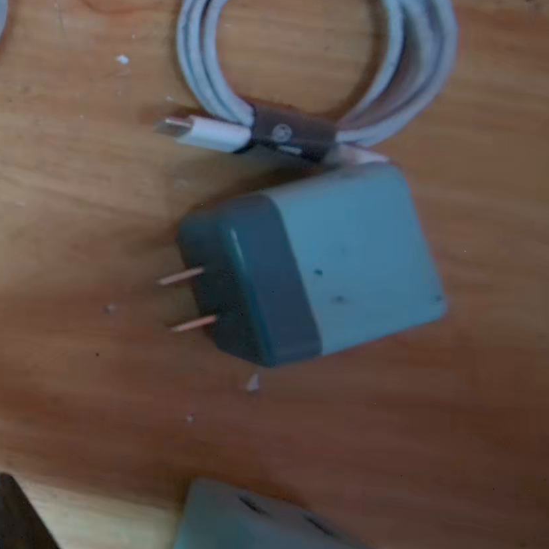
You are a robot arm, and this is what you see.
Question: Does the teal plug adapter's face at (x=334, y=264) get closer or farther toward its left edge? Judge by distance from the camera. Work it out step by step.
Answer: Normal (right, down, forward): [0.58, 0.03, -0.81]
Result: Closer.

